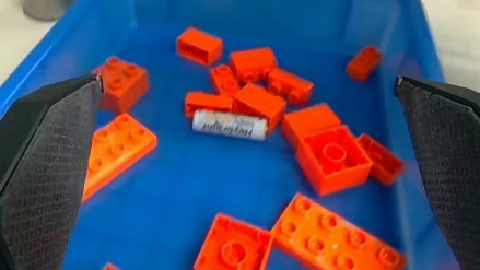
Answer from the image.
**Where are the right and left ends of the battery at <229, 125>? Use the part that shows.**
<266, 130> and <192, 119>

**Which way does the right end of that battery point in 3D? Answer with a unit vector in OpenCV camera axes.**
x=0.99, y=0.14, z=-0.06

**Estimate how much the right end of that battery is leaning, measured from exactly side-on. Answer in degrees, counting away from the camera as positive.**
-5

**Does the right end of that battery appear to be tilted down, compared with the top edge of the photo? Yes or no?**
yes

